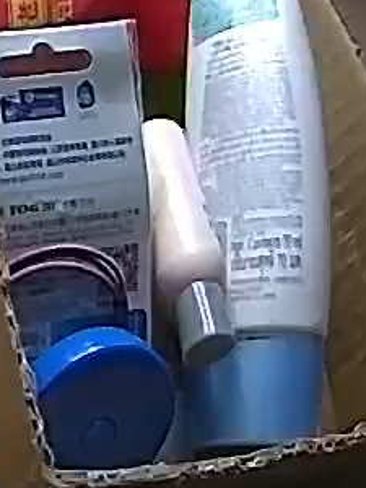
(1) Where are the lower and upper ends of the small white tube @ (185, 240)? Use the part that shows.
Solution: (206, 363) and (158, 118)
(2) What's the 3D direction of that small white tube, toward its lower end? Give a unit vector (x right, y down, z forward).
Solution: x=0.21, y=0.86, z=-0.47
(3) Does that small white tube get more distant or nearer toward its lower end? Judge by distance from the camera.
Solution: nearer
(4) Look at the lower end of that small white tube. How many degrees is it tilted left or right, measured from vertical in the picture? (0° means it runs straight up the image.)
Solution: 11° right
